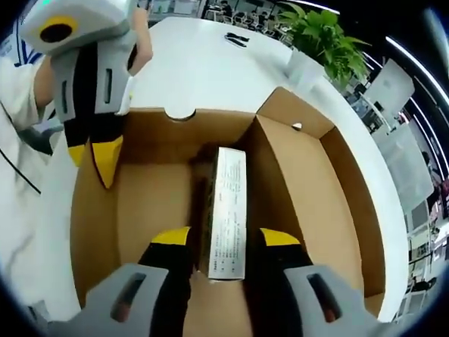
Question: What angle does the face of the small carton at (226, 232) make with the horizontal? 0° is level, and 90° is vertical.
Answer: 3°

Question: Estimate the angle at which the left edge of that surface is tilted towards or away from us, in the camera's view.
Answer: 20° towards us

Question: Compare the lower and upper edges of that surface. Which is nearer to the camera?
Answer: the lower edge

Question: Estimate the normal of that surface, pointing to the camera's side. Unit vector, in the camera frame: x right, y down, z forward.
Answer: [0.33, -0.51, -0.80]

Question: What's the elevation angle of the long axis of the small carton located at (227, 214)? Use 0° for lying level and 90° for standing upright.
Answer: 1°

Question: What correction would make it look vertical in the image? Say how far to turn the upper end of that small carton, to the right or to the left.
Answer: turn it 4° to the left

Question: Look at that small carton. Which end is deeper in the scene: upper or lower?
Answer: the upper end

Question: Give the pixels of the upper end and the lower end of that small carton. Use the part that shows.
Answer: (231, 147) and (222, 280)

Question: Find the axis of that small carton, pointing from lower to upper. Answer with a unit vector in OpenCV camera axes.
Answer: [0.07, -0.84, 0.54]

